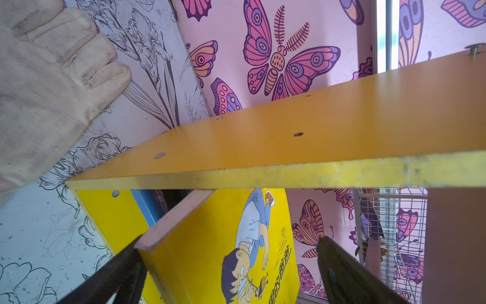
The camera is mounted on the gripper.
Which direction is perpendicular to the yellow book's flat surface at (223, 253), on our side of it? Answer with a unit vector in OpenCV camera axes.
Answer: [0.86, -0.05, -0.50]
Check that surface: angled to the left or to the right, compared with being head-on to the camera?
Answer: right
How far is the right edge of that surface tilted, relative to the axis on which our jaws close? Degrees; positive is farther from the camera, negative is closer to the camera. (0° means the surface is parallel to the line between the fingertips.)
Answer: 56
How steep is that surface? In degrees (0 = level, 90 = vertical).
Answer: 5°
